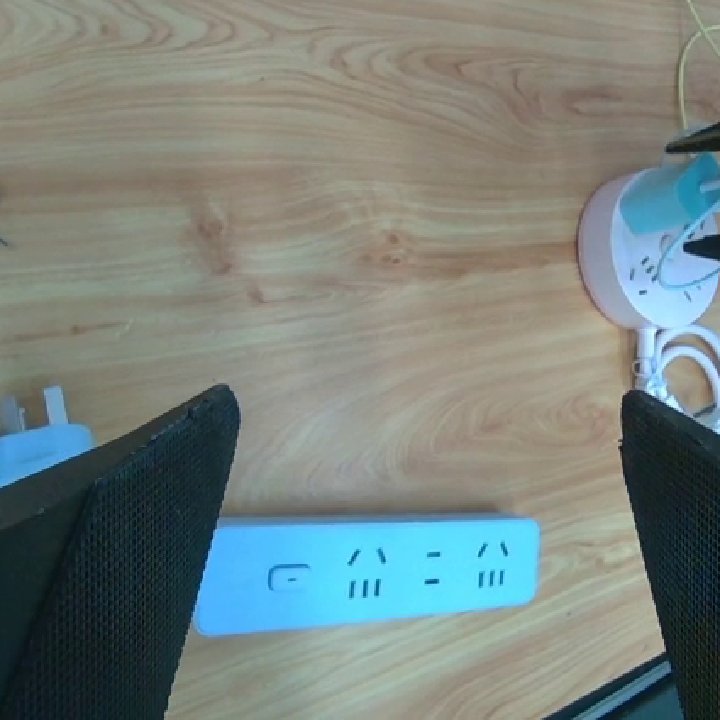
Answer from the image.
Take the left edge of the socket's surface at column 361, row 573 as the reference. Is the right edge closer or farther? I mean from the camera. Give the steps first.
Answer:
Normal (right, down, forward): x=0.41, y=-0.02, z=-0.91
Result: farther
